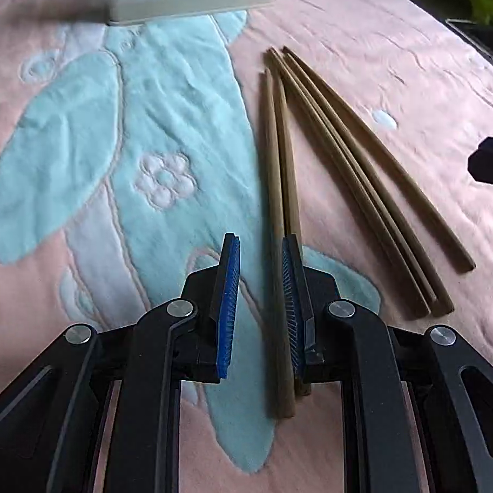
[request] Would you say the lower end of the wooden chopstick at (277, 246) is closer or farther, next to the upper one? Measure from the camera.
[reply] closer
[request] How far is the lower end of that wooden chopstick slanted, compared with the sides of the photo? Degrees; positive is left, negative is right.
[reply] -3
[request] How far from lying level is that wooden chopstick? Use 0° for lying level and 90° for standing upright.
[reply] 1 degree
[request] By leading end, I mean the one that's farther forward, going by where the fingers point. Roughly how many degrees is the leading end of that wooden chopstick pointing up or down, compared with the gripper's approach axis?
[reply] 36 degrees up
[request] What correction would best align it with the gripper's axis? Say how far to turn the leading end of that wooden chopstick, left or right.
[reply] turn it 1 degree right
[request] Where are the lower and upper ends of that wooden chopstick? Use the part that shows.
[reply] (285, 418) and (267, 71)
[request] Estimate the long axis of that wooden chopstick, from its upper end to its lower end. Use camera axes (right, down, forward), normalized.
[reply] (0.00, 0.92, -0.40)
